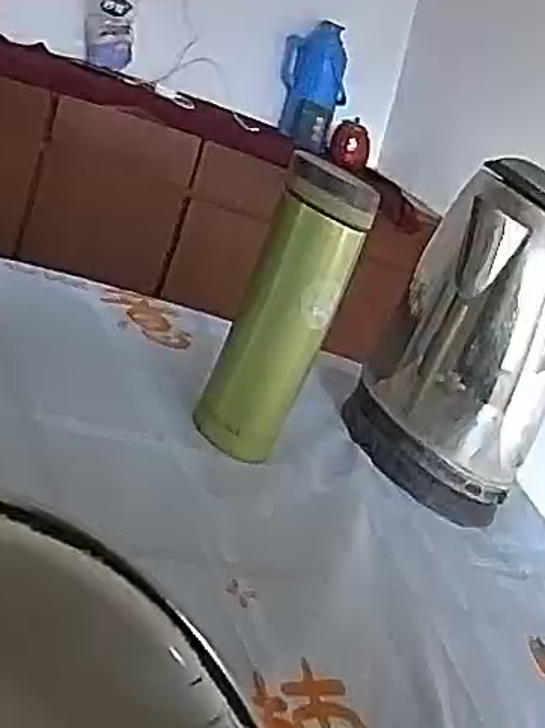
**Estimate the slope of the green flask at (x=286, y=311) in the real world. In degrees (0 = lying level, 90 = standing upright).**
87°

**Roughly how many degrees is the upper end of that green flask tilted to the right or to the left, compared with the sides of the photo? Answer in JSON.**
{"direction": "right", "degrees": 24}

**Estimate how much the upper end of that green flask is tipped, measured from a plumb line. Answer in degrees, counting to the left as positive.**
-3

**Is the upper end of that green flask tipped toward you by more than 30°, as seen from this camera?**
No

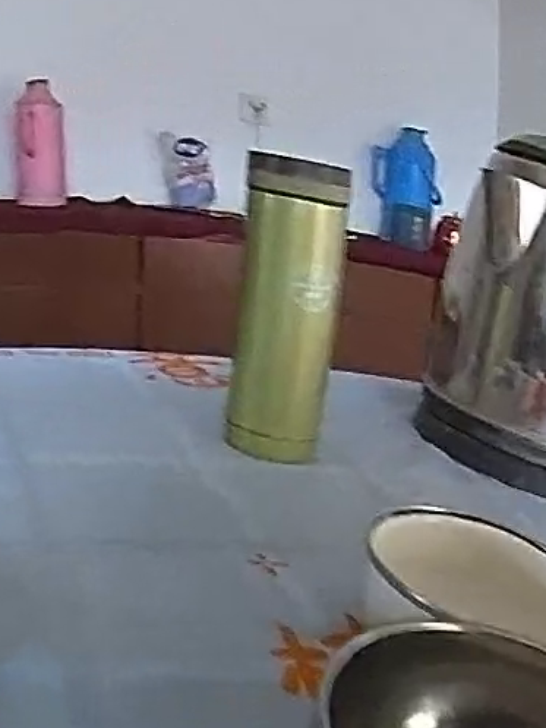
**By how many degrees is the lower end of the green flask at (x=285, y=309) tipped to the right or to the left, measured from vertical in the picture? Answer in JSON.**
{"direction": "left", "degrees": 6}

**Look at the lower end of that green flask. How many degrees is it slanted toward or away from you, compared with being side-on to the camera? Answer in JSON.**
{"direction": "away", "degrees": 8}

